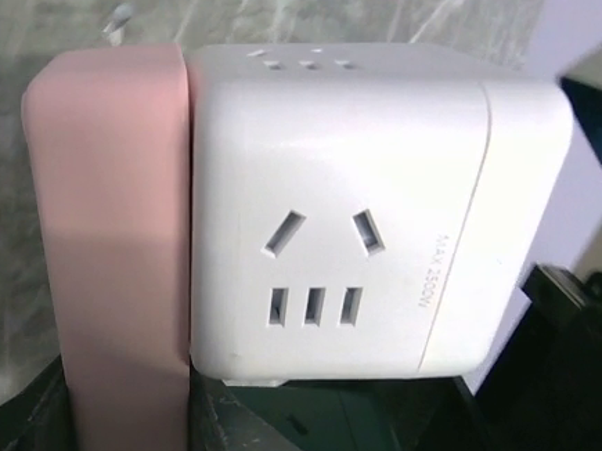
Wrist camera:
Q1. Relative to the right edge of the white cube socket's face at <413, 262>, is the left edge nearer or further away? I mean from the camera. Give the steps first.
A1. Normal (right, down, forward): (0.20, 0.36, -0.91)
Result: nearer

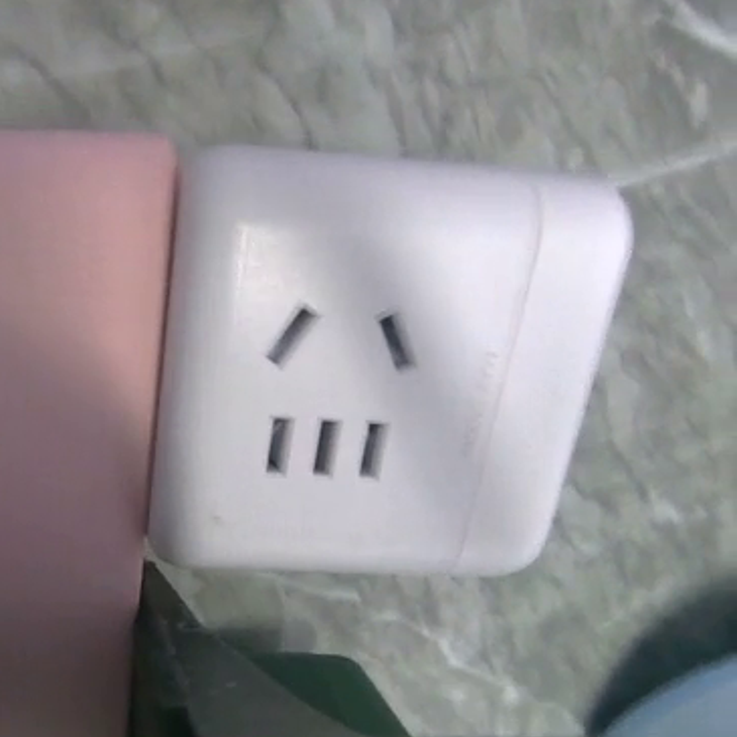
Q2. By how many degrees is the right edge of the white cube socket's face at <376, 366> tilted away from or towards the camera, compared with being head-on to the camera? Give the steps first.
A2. Normal (right, down, forward): (0.36, 0.24, -0.90)
Result: 22 degrees away from the camera

